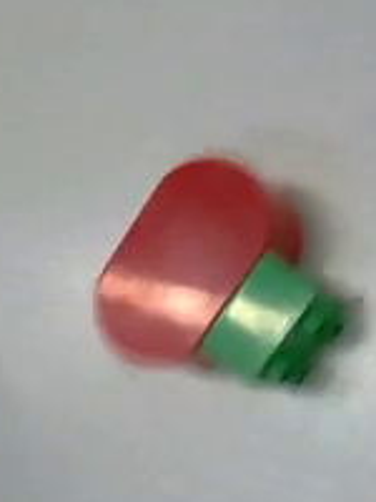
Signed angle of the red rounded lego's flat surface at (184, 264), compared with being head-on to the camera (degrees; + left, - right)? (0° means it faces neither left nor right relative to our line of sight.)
23

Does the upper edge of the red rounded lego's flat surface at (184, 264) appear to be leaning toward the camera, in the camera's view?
no

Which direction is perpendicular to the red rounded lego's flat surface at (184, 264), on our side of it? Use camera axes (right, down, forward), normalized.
[-0.38, -0.16, -0.91]

